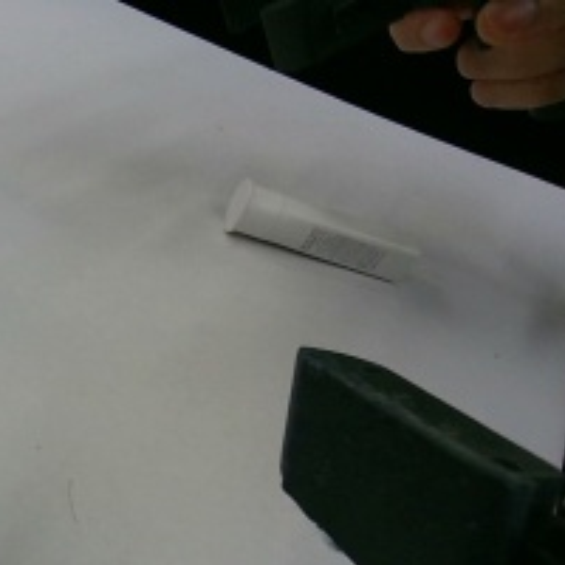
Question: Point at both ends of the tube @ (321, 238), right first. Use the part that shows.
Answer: (423, 275) and (229, 204)

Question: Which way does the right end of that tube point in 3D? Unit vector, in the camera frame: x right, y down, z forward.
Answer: x=0.85, y=0.35, z=0.40

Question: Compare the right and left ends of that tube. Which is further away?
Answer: The right end.

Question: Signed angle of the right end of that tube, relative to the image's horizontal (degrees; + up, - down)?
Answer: -20

